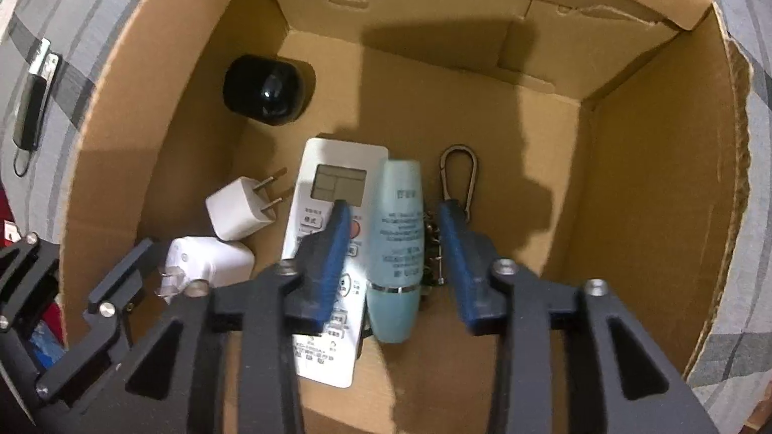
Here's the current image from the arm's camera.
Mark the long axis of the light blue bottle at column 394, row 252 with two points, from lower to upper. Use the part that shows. column 391, row 342 and column 397, row 160
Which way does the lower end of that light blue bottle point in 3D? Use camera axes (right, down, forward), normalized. [-0.04, 1.00, 0.02]
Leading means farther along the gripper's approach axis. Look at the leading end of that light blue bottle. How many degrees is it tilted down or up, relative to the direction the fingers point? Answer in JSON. {"direction": "up", "degrees": 60}
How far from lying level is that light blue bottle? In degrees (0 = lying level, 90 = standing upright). 1 deg
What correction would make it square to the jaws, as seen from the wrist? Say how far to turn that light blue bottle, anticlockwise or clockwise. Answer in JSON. {"turn": "anticlockwise", "degrees": 2}
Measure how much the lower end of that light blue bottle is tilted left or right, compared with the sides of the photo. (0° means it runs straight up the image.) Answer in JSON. {"direction": "left", "degrees": 2}
